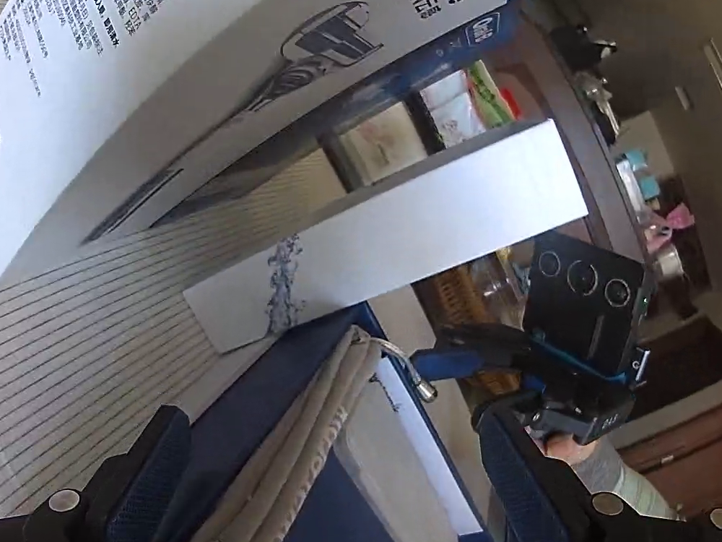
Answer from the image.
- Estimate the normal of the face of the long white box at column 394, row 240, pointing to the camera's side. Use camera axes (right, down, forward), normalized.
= (-0.27, 0.32, -0.91)
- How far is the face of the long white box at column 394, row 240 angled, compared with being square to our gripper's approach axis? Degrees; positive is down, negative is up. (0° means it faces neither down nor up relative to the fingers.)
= 7
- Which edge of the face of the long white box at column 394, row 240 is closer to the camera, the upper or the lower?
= upper
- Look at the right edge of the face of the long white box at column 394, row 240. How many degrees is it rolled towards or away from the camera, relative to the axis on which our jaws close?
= 19° towards
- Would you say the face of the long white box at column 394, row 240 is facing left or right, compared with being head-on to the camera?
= left
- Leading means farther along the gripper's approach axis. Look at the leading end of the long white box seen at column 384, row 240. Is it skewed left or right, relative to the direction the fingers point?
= left
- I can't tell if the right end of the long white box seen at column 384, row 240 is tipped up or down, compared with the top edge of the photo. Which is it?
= up
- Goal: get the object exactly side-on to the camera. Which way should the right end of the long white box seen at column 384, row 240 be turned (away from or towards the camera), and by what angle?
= turn it 23° away from the camera
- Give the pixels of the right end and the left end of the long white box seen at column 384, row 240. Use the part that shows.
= column 568, row 154 and column 199, row 329
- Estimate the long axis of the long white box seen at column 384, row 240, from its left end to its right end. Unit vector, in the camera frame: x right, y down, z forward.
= (0.84, -0.38, -0.38)
